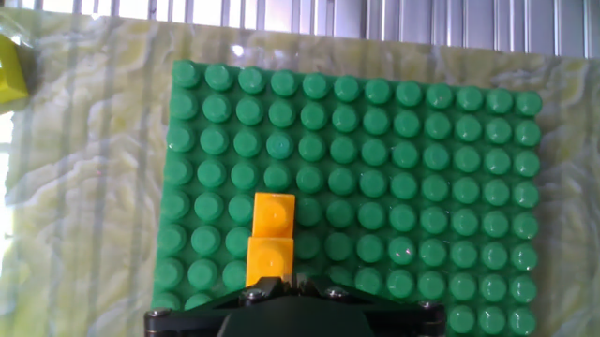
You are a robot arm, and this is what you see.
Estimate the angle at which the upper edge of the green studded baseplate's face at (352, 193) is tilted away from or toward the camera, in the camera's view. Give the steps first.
Normal (right, down, forward): x=0.10, y=-0.10, z=-0.99
Result: away by 3 deg

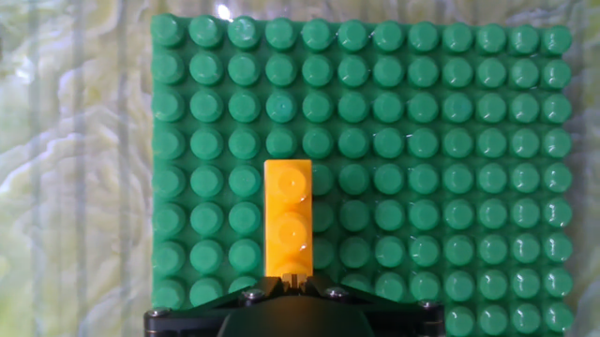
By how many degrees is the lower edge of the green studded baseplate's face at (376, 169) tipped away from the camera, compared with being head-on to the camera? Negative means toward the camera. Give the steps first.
Normal (right, down, forward): x=0.10, y=0.01, z=-0.99
Result: 1

